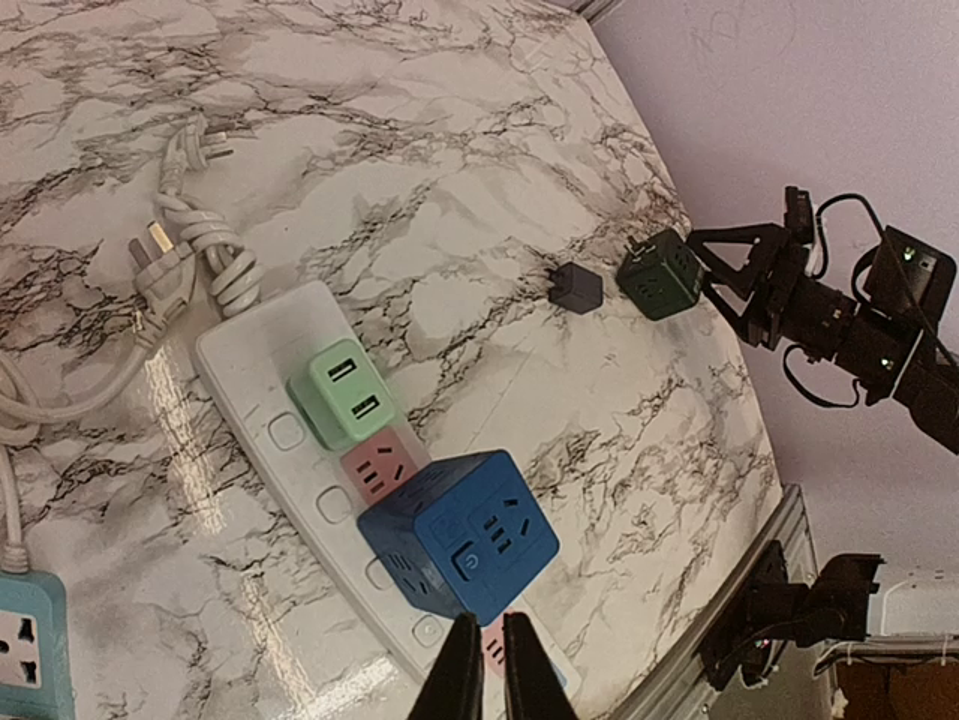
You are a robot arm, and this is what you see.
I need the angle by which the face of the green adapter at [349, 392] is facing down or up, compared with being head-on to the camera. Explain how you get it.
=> Normal (right, down, forward): x=0.54, y=-0.25, z=-0.80
Result: Up by 12°
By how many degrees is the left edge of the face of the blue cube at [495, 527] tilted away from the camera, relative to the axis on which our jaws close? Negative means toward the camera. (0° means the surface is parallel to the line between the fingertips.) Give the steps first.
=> Normal (right, down, forward): x=0.57, y=-0.27, z=-0.77
Line between the fingertips: x=1.00, y=-0.02, z=-0.03
Result: -37
